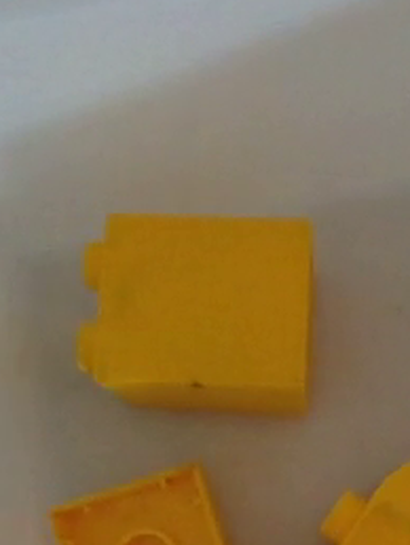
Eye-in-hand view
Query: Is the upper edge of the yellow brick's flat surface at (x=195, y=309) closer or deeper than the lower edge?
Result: deeper
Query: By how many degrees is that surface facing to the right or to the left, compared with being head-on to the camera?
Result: left by 9°
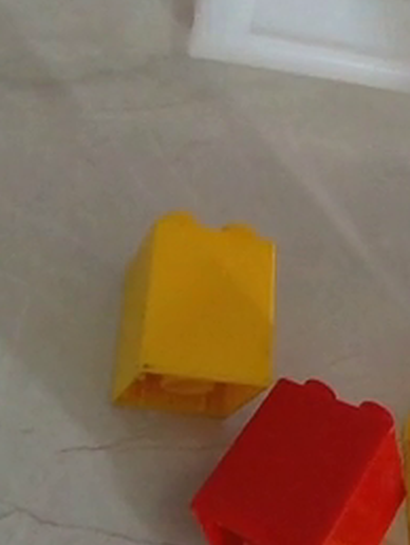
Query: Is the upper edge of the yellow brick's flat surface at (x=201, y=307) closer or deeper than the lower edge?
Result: deeper
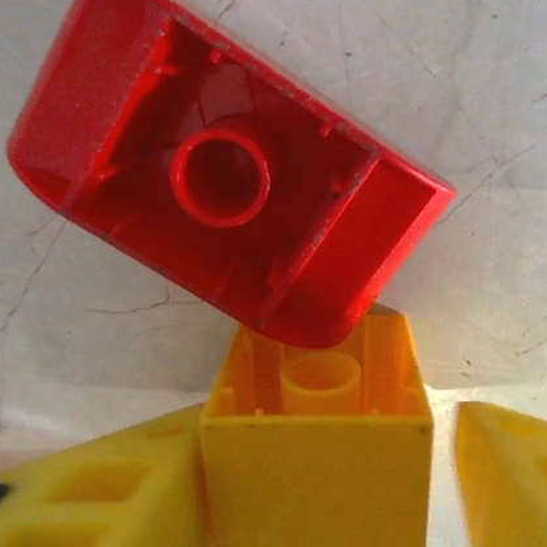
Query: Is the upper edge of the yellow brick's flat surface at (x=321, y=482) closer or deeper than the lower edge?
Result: closer
